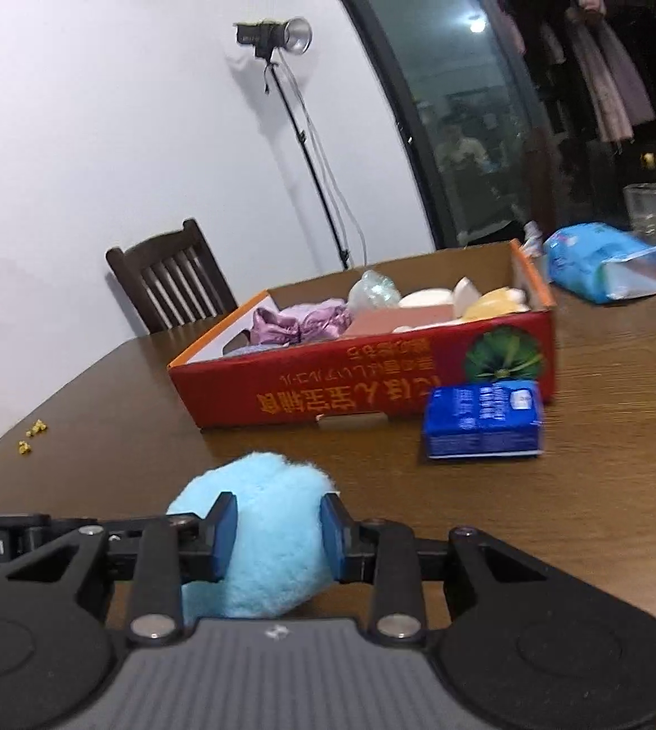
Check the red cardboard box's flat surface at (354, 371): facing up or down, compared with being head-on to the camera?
down
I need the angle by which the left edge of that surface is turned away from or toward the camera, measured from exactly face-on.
away by 16 deg
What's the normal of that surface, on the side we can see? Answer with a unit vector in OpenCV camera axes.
[-0.29, 0.51, -0.81]
